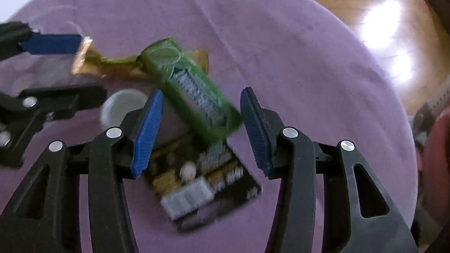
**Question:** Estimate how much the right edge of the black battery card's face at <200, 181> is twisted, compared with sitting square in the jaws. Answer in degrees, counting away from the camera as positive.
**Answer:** -1

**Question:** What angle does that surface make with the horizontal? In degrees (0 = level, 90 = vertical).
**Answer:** 2°

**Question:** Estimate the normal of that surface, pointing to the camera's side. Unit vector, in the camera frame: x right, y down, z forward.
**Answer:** x=0.10, y=-0.18, z=-0.98

